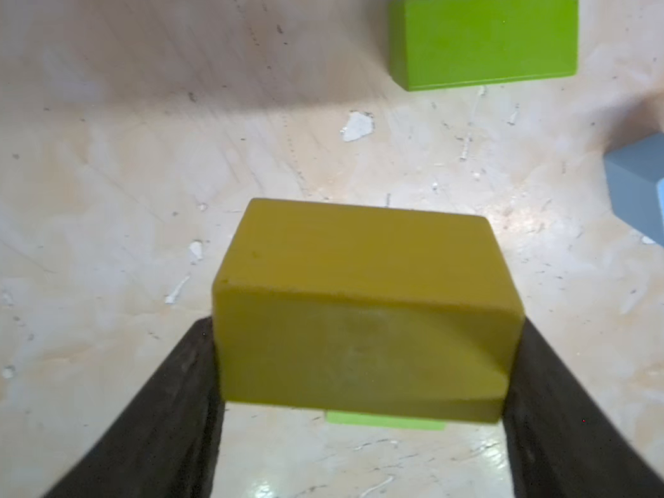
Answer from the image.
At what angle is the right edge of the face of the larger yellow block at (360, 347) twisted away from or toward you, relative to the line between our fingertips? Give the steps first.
Normal (right, down, forward): (-0.07, 0.57, -0.82)
Line between the fingertips: (1.00, 0.00, -0.05)
Result: 2° toward
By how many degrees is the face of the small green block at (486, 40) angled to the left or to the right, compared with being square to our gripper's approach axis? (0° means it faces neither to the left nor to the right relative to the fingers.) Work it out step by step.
Normal (right, down, forward): (0.08, 0.50, -0.86)
Fingers: (0.04, -0.70, 0.71)
Result: 7° right
